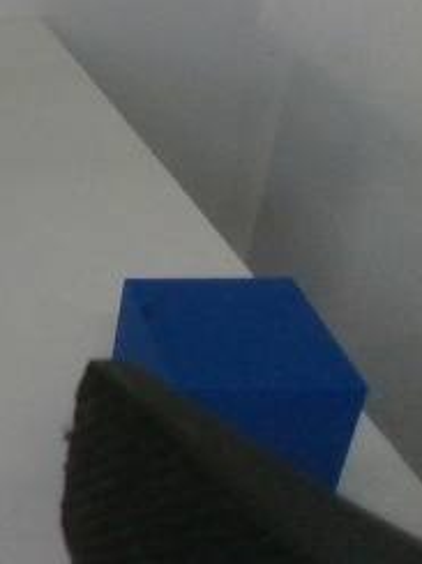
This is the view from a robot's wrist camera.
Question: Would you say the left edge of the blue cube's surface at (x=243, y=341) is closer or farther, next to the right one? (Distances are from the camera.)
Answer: Closer.

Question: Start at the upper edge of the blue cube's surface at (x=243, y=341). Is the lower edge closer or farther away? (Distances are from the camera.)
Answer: Closer.

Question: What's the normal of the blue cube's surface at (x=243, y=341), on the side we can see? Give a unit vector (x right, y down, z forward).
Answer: x=0.20, y=-0.82, z=-0.53

